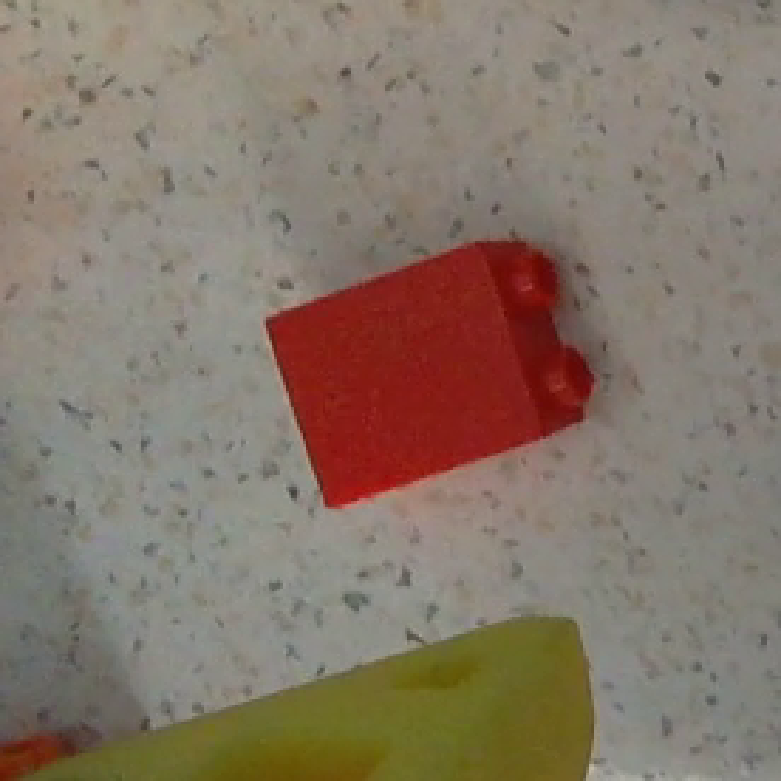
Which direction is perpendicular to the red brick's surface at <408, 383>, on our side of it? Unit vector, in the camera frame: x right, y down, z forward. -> [-0.50, 0.14, -0.86]
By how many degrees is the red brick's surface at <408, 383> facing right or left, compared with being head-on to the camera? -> 29° left.
